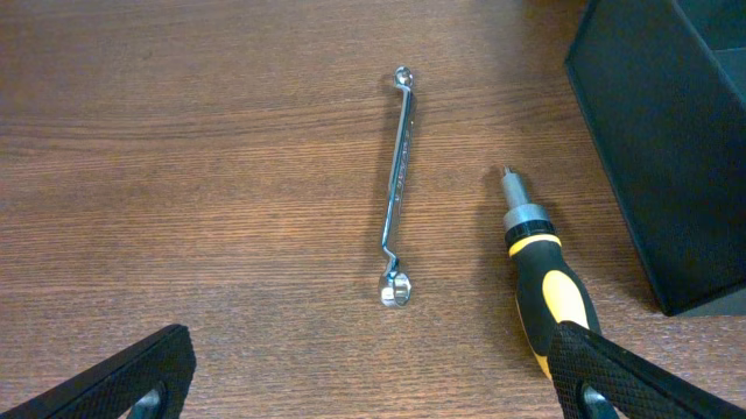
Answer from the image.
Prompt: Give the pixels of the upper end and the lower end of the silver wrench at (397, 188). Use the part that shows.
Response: (411, 67) and (384, 306)

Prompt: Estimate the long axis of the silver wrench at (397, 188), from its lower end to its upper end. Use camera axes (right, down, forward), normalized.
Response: [0.13, -0.88, 0.46]

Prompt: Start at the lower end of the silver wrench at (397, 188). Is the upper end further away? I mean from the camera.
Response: yes

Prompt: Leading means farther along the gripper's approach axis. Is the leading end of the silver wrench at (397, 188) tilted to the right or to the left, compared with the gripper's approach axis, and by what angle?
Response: right by 8 degrees

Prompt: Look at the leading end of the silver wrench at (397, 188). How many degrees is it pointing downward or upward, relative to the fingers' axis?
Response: up by 36 degrees

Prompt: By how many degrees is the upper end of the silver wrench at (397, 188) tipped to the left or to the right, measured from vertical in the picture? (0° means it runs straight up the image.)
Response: right by 7 degrees

